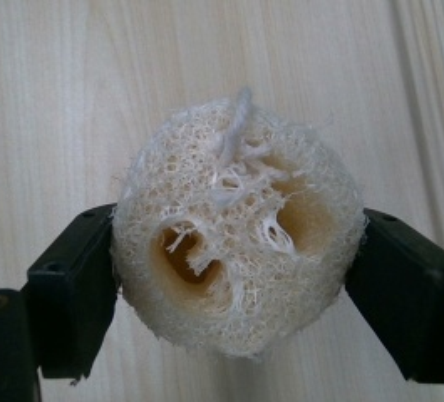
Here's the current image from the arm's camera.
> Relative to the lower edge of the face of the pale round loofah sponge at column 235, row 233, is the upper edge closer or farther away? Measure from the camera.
closer
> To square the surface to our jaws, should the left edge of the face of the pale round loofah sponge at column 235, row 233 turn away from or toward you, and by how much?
turn it away from me by 1 degree
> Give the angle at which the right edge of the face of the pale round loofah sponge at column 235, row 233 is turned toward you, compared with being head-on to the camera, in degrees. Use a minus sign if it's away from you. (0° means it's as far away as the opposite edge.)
-7
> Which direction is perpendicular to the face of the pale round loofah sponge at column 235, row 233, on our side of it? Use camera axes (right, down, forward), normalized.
(0.09, 0.11, -0.99)
